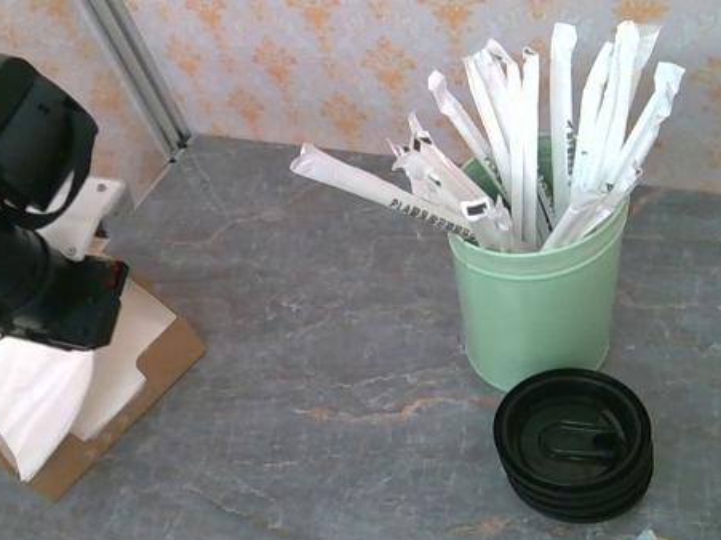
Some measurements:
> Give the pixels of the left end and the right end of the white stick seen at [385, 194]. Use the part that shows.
[294, 155] and [477, 233]
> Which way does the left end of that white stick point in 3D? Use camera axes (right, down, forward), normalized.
(-0.68, -0.21, -0.70)
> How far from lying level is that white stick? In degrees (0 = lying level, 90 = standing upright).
53 degrees
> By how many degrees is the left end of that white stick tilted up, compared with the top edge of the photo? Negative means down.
23
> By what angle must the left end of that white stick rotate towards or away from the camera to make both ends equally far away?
turn it 45 degrees away from the camera
